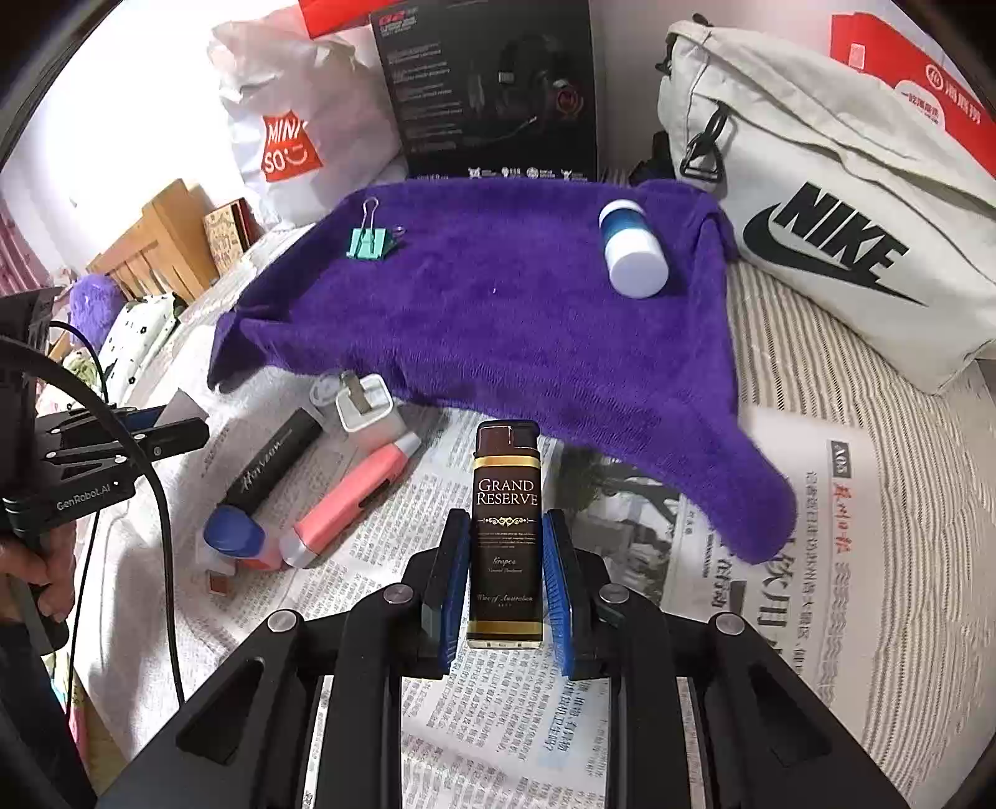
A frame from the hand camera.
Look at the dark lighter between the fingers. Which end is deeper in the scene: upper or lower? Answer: Upper
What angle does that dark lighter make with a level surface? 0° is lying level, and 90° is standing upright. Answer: 0°
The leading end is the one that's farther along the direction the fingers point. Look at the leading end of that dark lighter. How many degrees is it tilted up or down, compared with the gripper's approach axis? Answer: Up by 43°
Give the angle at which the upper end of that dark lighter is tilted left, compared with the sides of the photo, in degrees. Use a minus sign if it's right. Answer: 1
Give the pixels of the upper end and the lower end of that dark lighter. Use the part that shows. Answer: (503, 420) and (508, 648)
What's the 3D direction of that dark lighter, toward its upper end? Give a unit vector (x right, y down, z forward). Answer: (-0.01, -0.82, 0.58)
